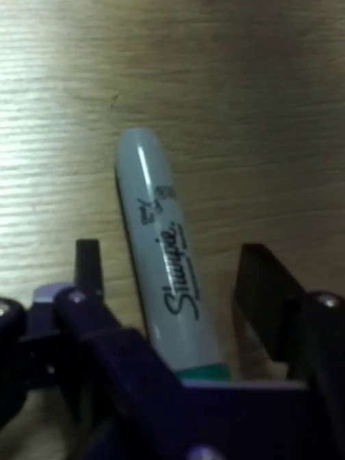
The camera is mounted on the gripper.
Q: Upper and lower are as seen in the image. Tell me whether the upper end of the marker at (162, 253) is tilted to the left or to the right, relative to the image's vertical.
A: to the left
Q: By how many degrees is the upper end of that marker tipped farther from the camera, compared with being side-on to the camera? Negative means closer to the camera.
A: 14
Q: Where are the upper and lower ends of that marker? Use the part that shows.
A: (132, 128) and (193, 385)
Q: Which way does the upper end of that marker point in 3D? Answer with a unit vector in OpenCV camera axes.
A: x=-0.23, y=-0.94, z=0.26
